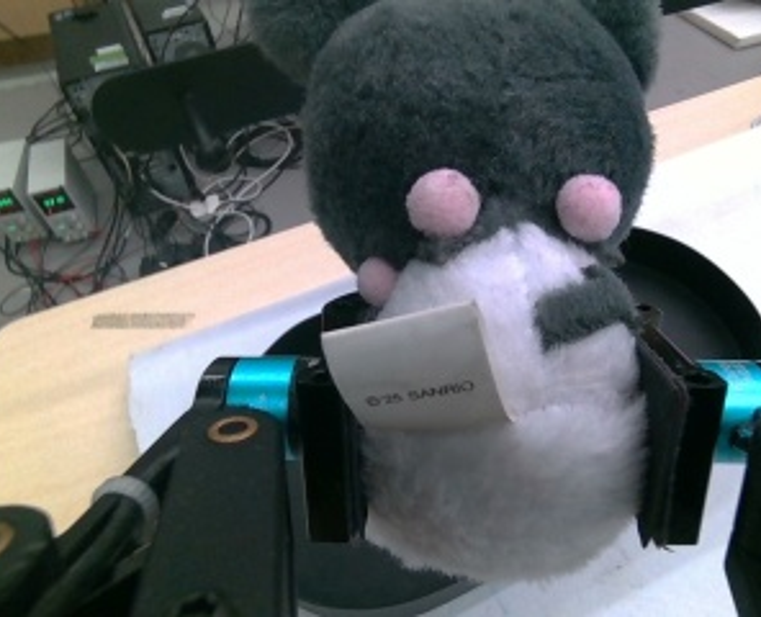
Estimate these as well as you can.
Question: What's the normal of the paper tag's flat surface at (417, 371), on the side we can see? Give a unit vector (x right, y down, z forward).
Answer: (-0.27, 0.52, -0.81)

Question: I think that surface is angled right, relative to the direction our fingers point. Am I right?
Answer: Nope.

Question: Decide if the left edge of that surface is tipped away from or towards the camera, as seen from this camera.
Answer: Away.

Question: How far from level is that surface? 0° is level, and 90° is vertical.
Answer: 72 degrees.

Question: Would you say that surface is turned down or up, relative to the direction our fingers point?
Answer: Down.

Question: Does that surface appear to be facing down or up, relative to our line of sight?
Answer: Down.

